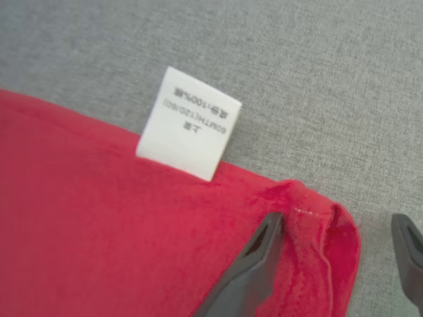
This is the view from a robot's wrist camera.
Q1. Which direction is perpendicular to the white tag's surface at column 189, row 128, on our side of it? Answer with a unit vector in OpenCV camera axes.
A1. [-0.21, 0.20, -0.96]

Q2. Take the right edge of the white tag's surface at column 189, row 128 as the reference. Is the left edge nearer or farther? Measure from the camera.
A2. farther

